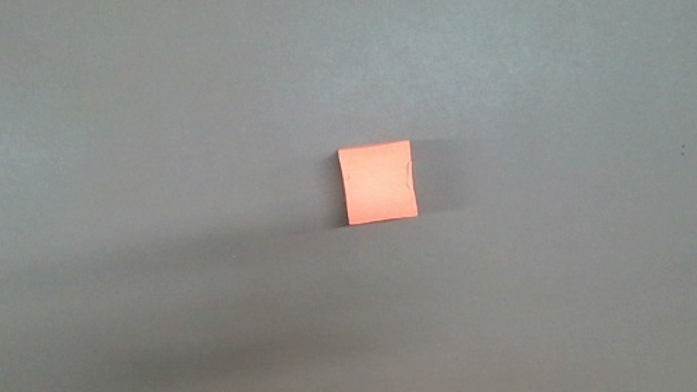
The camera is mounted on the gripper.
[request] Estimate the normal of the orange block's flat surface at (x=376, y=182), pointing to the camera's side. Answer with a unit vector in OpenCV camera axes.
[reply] x=-0.15, y=0.14, z=-0.98
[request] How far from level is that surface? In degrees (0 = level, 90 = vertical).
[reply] 8 degrees
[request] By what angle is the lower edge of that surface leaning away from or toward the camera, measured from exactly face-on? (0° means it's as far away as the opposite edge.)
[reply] away from the camera by 7 degrees
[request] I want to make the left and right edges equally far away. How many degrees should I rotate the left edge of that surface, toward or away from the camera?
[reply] turn it toward the camera by 6 degrees
